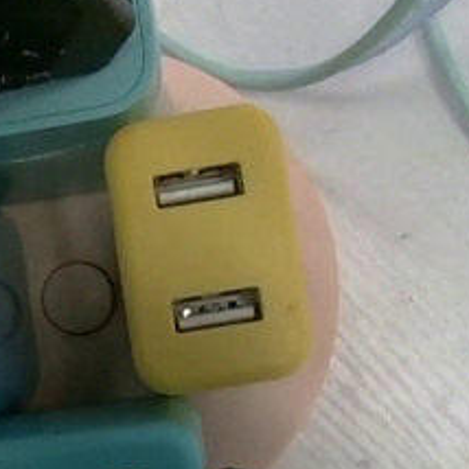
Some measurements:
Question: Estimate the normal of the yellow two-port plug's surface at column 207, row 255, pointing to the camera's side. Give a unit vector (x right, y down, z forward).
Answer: [0.05, -0.15, -0.99]

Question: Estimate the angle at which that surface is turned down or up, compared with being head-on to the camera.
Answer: 7 degrees up

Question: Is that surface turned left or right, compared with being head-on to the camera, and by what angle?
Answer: 1 degree right

